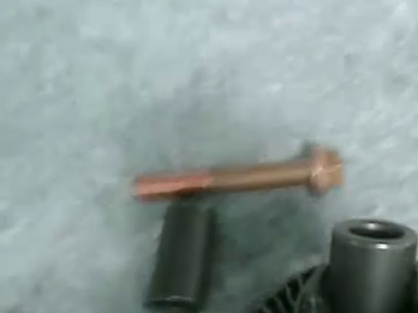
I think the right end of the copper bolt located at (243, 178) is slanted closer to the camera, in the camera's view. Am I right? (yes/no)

yes

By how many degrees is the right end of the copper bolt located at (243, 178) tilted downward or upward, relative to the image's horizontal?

up by 5°

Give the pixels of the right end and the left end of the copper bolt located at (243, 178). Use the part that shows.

(342, 170) and (133, 188)

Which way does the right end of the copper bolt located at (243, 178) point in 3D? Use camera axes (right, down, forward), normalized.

(0.97, -0.09, -0.24)

